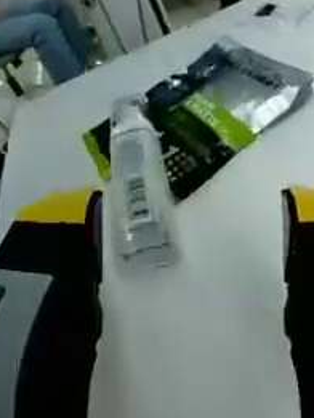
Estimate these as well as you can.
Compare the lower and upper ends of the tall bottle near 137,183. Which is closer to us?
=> lower
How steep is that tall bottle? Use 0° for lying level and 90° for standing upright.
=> 0 degrees
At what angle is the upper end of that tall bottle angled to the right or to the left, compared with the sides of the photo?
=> 5 degrees left
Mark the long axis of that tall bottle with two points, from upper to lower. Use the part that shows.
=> 130,97 and 147,268
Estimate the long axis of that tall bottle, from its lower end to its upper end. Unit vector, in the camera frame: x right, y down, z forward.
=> x=-0.11, y=-0.79, z=0.60
